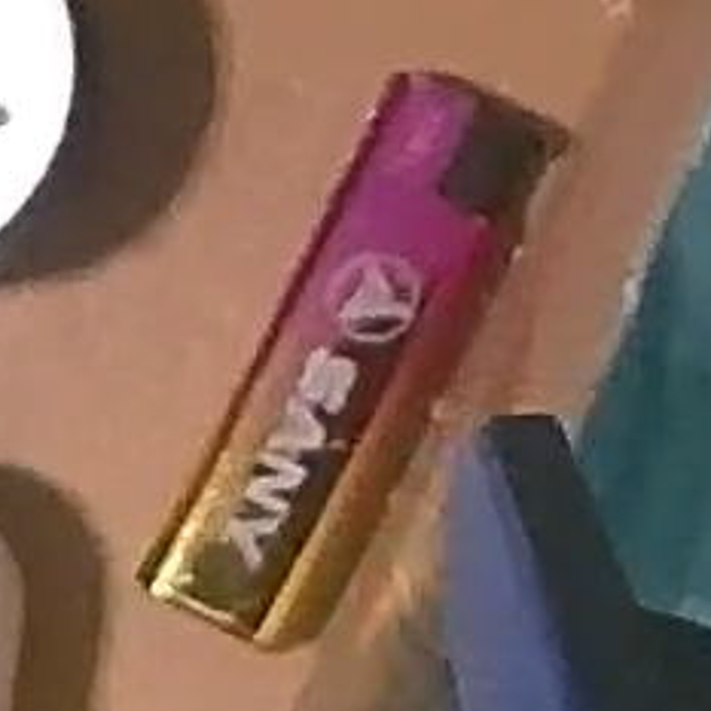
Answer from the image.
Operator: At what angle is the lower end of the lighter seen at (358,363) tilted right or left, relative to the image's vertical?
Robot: Left by 24°
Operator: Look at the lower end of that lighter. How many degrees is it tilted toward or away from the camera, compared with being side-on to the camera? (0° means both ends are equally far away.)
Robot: Away from the camera by 2°
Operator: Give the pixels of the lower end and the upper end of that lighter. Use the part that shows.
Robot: (232,637) and (480,87)
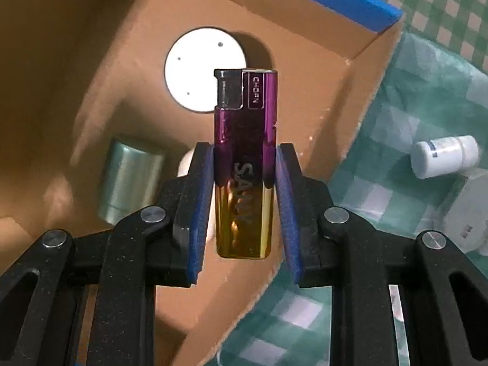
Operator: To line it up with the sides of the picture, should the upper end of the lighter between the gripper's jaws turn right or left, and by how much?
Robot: Turn it right by 1°
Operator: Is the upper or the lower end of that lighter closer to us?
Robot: The upper end
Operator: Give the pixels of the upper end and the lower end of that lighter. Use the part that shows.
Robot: (245,69) and (247,259)
